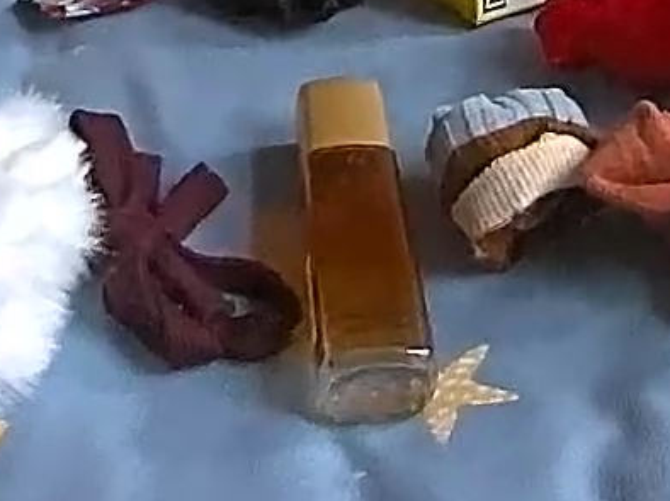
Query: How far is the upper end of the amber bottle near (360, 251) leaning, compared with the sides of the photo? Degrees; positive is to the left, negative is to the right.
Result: 8
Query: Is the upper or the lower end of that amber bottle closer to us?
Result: Lower.
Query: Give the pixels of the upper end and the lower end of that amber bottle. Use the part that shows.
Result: (337, 77) and (384, 424)
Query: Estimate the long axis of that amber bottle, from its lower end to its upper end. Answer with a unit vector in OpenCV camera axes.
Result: x=-0.08, y=-0.77, z=0.63
